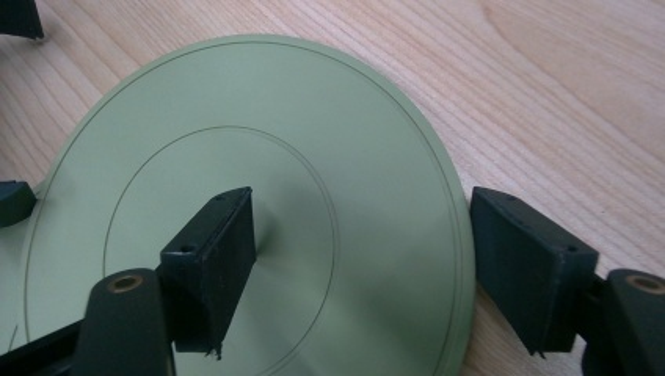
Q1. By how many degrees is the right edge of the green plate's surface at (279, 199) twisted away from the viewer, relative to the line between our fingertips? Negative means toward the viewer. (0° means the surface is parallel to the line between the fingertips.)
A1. -11

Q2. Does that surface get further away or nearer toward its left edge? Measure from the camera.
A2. further away

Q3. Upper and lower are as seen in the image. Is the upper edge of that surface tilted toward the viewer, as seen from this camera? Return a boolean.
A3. false

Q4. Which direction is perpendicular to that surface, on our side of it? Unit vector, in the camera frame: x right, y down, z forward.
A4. [-0.19, -0.21, -0.96]

